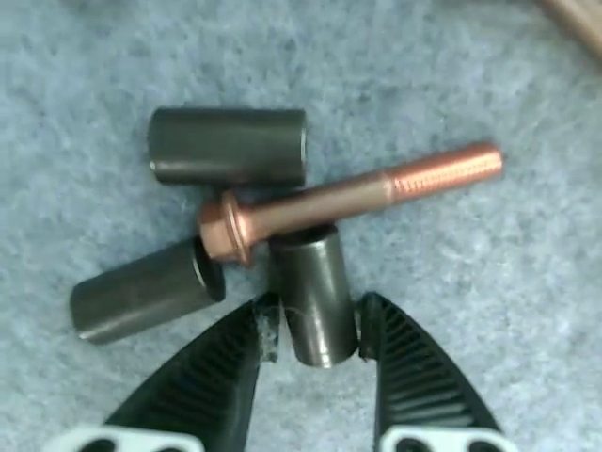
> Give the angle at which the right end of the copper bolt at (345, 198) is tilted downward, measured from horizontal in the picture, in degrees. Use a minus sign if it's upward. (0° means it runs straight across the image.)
-16
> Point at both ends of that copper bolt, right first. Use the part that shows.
(501, 155) and (201, 238)
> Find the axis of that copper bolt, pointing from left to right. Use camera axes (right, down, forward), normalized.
[0.96, -0.27, 0.03]
